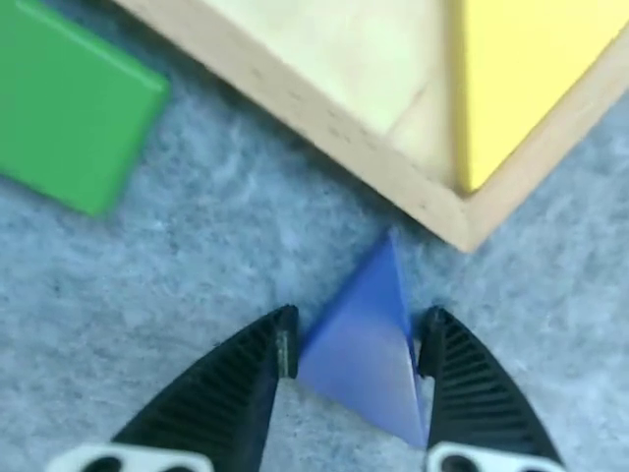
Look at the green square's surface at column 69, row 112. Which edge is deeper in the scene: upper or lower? Lower
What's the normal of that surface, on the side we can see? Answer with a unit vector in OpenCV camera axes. [-0.01, 0.42, -0.91]
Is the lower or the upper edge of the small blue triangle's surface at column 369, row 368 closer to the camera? Upper
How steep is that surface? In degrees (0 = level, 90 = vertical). 4 deg
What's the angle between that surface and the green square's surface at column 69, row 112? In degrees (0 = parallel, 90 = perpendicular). 6 deg
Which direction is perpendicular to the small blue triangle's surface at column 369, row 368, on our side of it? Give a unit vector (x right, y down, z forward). [-0.09, 0.36, -0.93]
